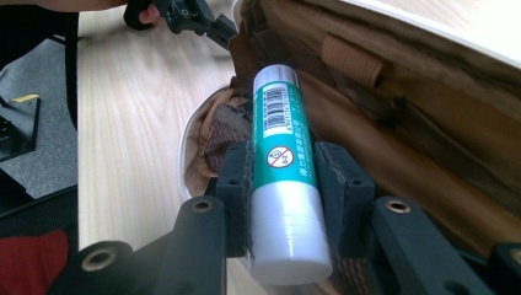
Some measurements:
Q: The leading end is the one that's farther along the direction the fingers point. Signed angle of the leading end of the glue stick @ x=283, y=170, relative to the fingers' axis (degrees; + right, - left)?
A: -2
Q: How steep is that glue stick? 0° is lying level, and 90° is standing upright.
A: 8 deg
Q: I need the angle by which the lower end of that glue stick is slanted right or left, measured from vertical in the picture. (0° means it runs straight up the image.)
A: 6 deg right
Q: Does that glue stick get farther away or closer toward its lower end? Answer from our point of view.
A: closer
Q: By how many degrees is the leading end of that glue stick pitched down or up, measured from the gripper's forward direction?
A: 32 deg up
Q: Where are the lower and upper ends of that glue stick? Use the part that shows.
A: x=295, y=284 and x=272, y=65
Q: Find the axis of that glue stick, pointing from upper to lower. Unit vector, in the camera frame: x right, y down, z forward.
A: x=0.03, y=0.77, z=-0.64
